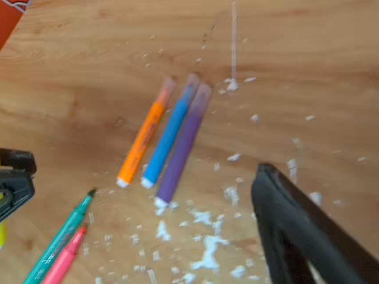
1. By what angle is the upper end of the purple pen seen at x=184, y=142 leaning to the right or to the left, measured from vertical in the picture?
21 degrees to the right.
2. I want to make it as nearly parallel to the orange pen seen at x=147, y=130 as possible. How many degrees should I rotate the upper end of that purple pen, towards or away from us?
Turn it 2 degrees towards us.
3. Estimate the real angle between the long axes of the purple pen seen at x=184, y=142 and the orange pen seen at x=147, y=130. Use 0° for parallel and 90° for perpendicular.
3 degrees.
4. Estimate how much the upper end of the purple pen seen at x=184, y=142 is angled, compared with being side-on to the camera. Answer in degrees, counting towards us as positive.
-12
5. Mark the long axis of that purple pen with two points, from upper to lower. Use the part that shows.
x=206, y=84 and x=159, y=207
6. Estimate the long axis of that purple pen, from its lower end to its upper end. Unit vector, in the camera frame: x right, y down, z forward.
(0.40, -0.89, 0.21)
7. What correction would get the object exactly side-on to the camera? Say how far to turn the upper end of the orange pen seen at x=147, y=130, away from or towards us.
Turn it 8 degrees towards us.
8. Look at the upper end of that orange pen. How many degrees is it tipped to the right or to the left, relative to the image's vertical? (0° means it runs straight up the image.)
26 degrees to the right.
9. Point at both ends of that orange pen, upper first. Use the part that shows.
x=172, y=78 and x=120, y=186
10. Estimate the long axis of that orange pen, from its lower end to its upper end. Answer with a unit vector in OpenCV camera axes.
(0.44, -0.88, 0.17)
